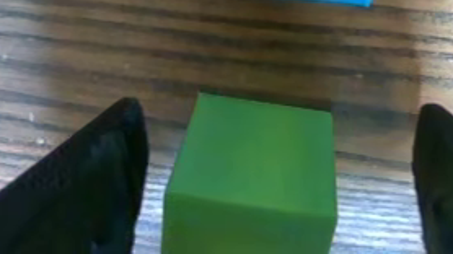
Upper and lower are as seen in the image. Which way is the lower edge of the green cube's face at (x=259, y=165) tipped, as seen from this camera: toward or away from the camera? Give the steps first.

Normal (right, down, forward): [0.10, -0.79, -0.60]
Result: Toward.

